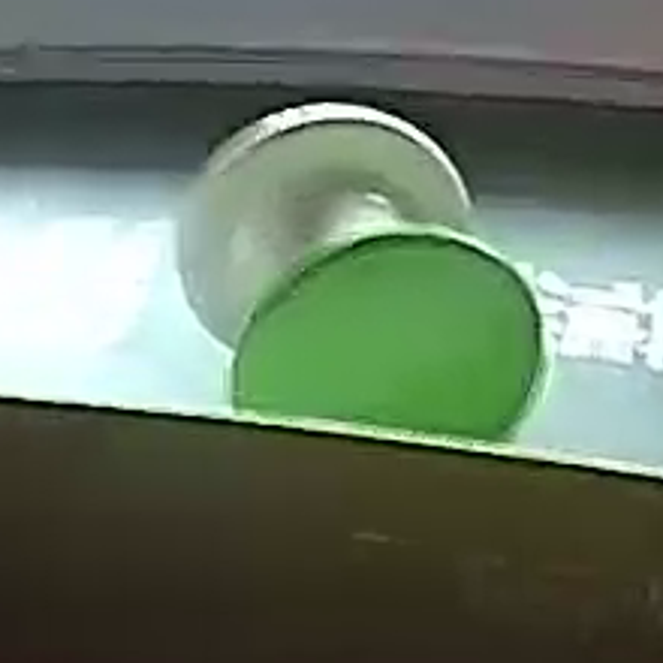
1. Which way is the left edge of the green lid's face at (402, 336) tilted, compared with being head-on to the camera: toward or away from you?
toward
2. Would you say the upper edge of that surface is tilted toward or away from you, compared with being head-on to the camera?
toward
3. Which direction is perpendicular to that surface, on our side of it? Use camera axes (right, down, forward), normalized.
[0.23, 0.46, -0.86]
